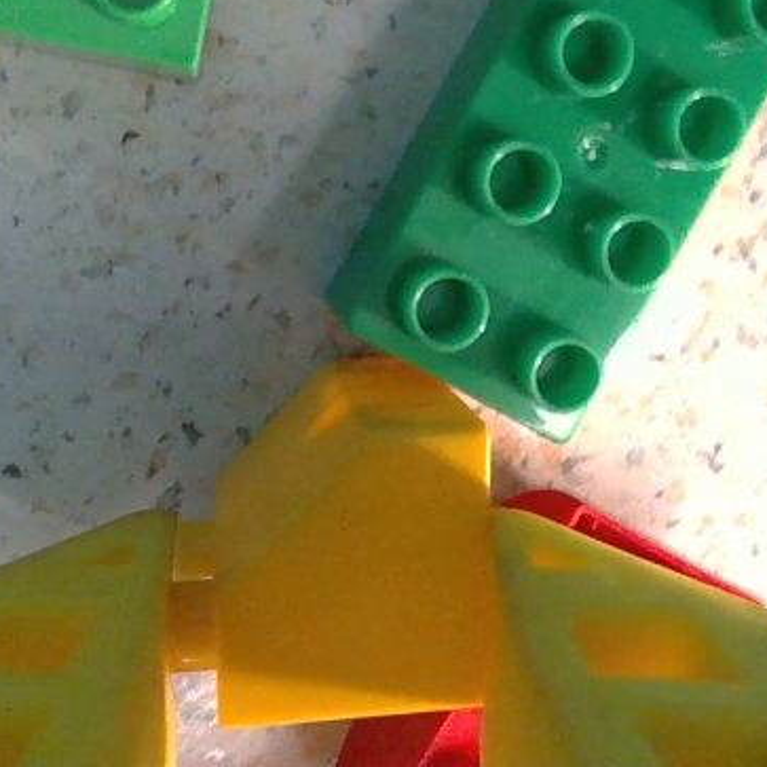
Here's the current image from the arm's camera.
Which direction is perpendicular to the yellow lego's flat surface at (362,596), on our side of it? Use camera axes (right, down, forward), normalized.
[0.13, 0.18, -0.97]
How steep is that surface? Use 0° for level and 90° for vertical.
7 deg
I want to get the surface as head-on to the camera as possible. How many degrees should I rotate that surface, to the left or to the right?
turn it 6 deg left
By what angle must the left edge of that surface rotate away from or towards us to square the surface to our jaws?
turn it 4 deg away from us
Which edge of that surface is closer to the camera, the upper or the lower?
upper
